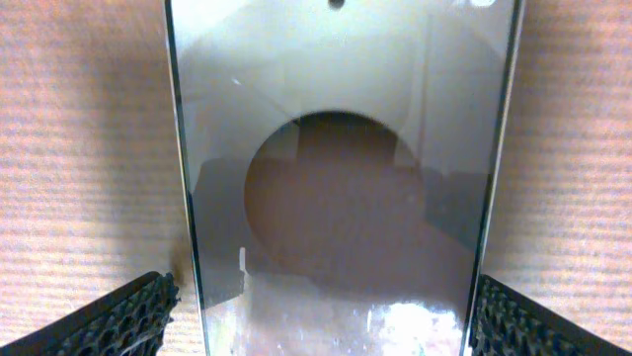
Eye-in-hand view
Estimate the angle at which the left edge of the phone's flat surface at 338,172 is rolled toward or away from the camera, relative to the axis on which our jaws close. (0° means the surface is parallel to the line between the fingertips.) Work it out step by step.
Normal (right, down, forward): [-0.04, 0.27, -0.96]
Line between the fingertips: [1.00, 0.01, -0.01]
Result: 2° away.
